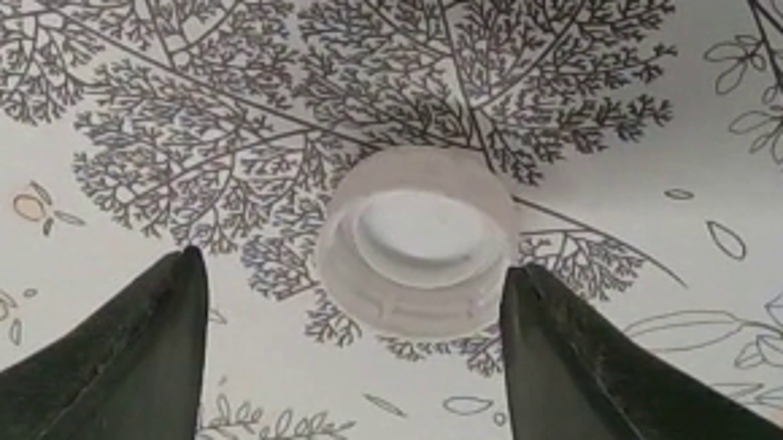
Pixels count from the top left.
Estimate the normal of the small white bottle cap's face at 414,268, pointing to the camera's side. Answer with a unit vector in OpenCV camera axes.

[-0.14, 0.53, -0.83]

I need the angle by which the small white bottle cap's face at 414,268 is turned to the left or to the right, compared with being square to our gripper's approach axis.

Left by 10 degrees

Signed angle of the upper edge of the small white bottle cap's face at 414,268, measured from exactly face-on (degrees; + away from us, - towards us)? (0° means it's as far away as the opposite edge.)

-35

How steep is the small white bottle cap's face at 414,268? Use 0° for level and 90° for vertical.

7 degrees

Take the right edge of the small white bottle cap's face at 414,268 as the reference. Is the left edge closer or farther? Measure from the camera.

Farther

